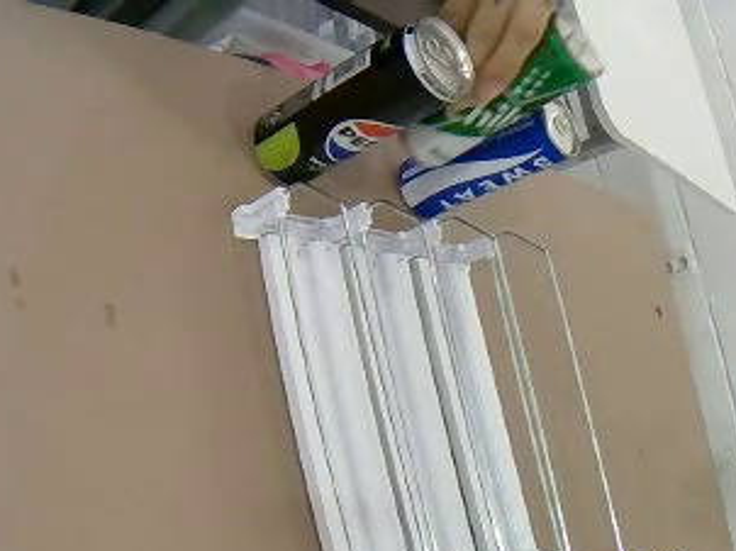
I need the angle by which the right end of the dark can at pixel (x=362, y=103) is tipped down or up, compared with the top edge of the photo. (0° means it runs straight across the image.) 31° up.
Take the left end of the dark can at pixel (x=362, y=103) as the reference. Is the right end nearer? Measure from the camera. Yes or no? Yes.
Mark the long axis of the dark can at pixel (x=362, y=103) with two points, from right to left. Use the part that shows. (x=465, y=46) and (x=262, y=166)
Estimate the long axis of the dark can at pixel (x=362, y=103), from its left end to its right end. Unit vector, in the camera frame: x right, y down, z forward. [0.74, -0.36, -0.56]
